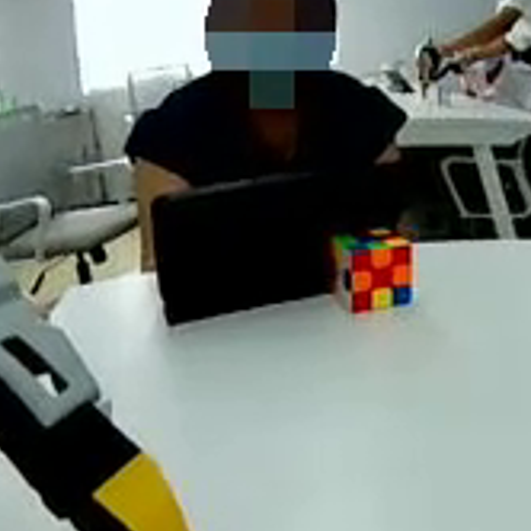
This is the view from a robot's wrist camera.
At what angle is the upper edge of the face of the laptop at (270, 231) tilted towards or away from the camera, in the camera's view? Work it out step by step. Normal (right, down, forward): (0.30, 0.47, -0.83)
Result: towards by 27 degrees
